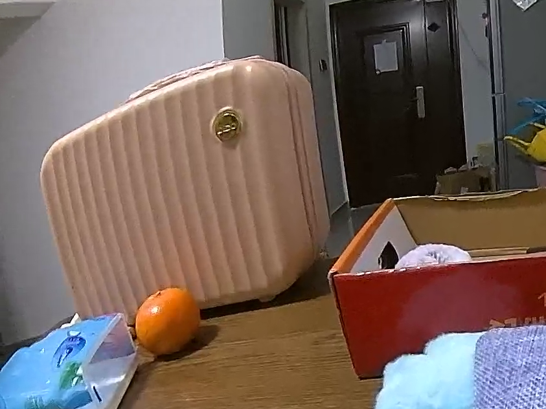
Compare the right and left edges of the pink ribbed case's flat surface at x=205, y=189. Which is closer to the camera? right
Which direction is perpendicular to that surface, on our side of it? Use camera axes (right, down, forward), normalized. x=-0.31, y=0.20, z=-0.93
